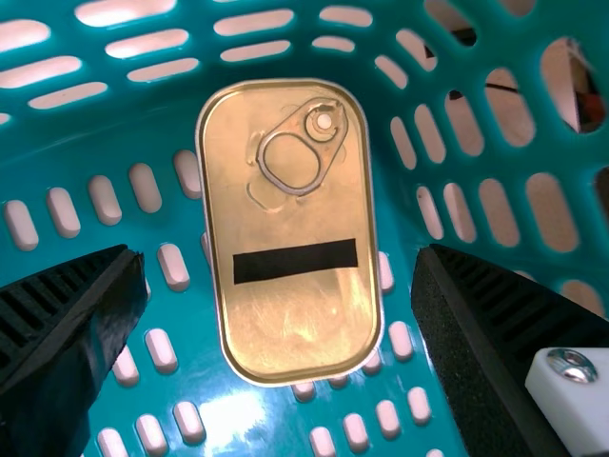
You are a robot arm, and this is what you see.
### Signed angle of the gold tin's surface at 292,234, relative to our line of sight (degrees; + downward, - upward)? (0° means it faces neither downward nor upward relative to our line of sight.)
6

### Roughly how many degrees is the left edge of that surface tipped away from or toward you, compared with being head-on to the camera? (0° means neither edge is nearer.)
toward me by 6 degrees

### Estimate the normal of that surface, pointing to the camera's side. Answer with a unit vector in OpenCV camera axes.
x=0.14, y=0.08, z=-0.99

